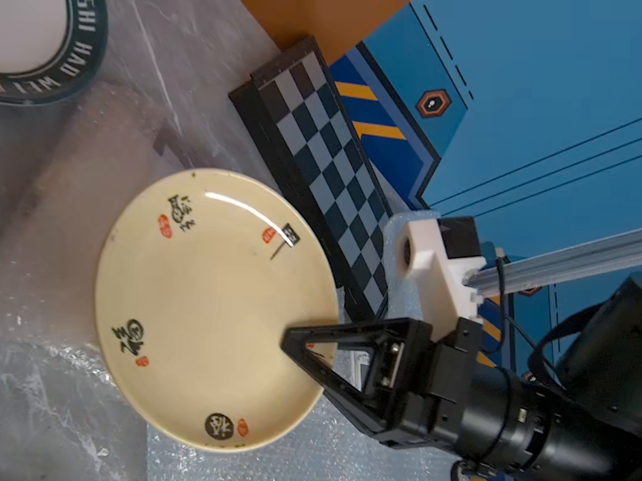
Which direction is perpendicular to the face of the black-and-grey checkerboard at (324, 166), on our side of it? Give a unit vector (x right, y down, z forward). x=0.77, y=-0.28, z=-0.57
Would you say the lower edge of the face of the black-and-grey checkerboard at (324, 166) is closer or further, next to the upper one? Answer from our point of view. Closer.
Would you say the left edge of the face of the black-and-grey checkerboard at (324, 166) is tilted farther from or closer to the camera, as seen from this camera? Closer.
